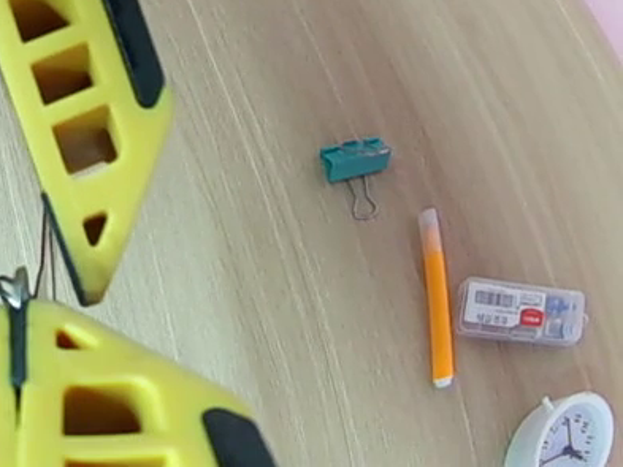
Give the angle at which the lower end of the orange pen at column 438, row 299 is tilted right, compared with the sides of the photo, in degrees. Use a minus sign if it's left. 5
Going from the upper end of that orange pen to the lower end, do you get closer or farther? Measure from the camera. Closer.
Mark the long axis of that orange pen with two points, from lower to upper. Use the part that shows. column 443, row 387 and column 427, row 209
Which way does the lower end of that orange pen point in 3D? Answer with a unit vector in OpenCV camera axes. (0.11, 0.93, -0.34)
